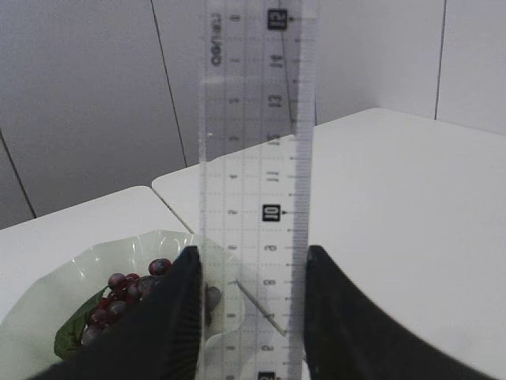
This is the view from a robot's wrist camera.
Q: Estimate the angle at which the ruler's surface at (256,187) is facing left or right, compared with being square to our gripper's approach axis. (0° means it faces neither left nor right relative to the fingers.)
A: left by 1°
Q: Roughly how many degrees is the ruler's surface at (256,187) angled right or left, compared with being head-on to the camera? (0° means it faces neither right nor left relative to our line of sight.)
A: 0°
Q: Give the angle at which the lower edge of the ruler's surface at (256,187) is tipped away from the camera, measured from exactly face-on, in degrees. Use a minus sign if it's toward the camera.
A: 9
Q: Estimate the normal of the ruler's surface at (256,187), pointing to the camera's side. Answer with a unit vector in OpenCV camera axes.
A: x=0.00, y=0.16, z=-0.99
